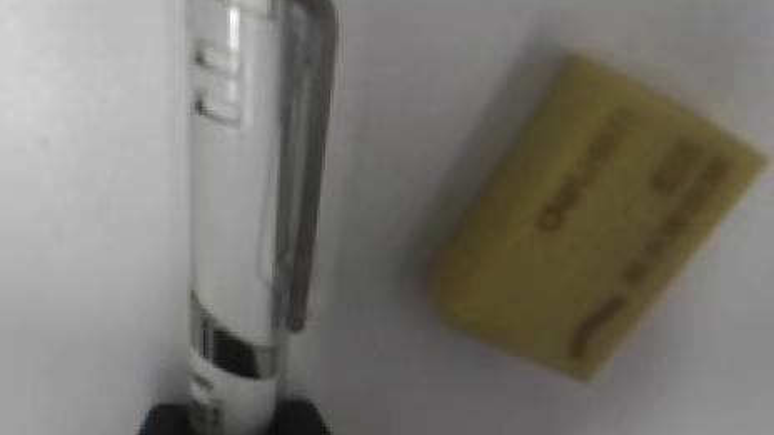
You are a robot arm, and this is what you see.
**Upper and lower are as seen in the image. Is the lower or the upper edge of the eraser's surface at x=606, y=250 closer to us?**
upper

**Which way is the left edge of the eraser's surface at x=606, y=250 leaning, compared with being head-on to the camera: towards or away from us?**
towards

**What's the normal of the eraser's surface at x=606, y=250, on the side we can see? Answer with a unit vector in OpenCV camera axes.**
(0.19, 0.38, -0.91)

